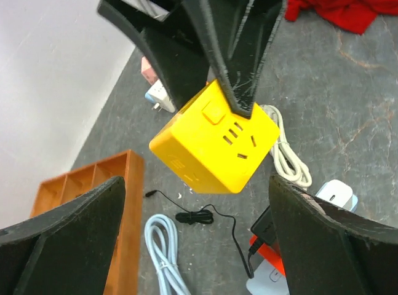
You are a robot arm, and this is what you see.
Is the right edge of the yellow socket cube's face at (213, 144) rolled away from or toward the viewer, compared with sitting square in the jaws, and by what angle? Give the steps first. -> Normal (right, down, forward): [0.39, -0.10, -0.92]
Line between the fingertips: [1.00, -0.01, 0.00]
Result: 23° away from the viewer
